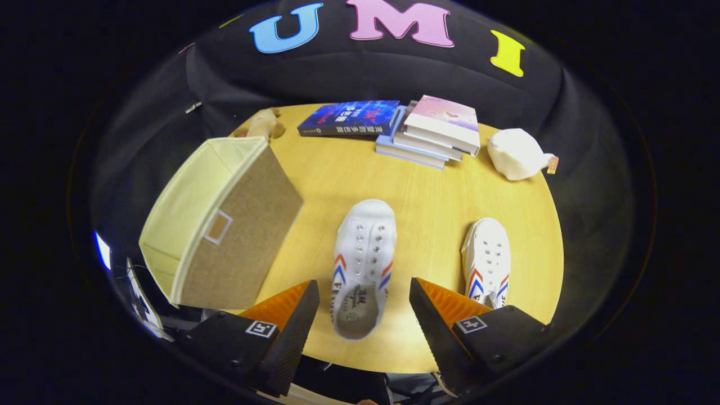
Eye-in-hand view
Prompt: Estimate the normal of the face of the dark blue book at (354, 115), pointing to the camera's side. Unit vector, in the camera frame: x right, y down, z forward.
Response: (-0.20, -0.57, -0.80)

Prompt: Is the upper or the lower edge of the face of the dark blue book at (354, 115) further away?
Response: The upper edge.

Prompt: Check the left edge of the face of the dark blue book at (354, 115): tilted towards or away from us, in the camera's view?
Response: Away from us.

